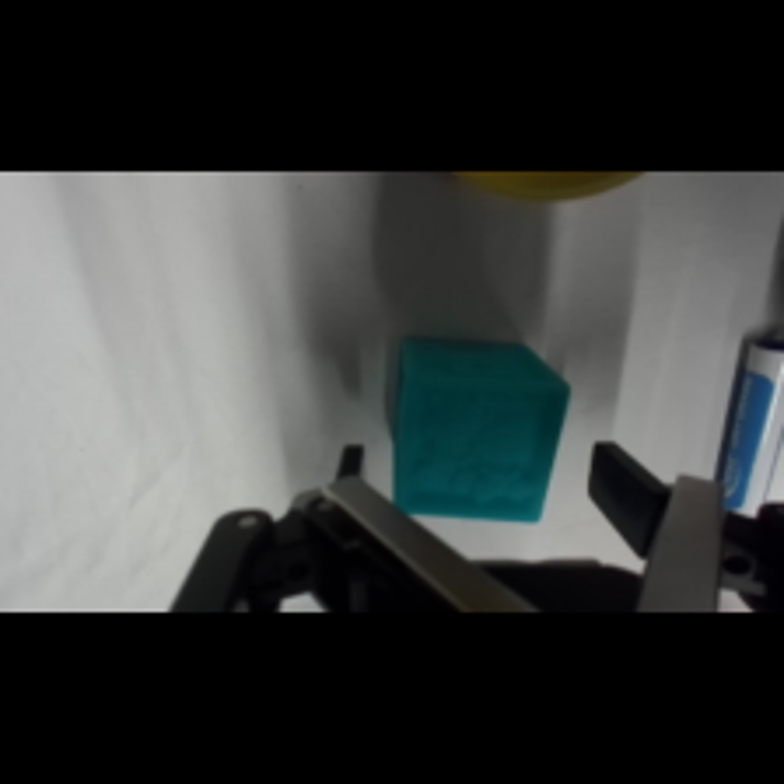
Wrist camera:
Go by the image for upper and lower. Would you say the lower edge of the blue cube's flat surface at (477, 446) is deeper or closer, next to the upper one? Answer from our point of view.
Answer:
deeper
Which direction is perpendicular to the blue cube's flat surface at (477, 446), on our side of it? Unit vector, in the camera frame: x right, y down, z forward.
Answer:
x=-0.03, y=0.33, z=-0.94
